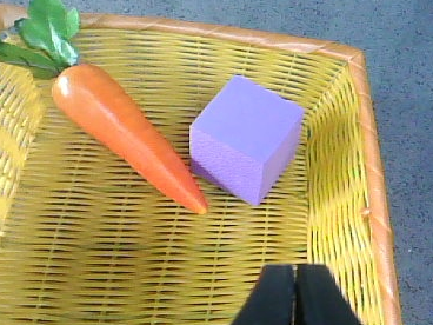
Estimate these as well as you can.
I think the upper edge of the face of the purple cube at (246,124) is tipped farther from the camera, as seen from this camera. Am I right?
yes
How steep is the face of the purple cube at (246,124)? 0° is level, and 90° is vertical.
3 degrees
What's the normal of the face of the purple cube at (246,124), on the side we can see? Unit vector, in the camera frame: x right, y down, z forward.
(0.04, -0.55, -0.83)
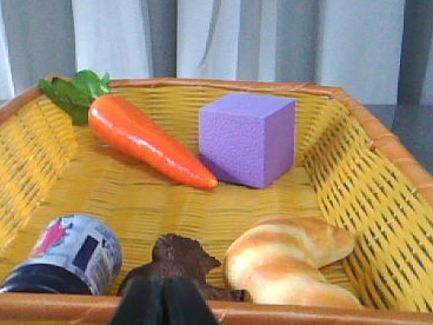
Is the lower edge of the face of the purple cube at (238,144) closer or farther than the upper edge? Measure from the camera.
farther
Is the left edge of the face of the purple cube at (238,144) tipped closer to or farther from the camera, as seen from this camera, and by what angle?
farther by 27 degrees
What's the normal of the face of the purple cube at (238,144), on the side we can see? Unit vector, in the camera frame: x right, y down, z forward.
(-0.46, 0.33, -0.82)
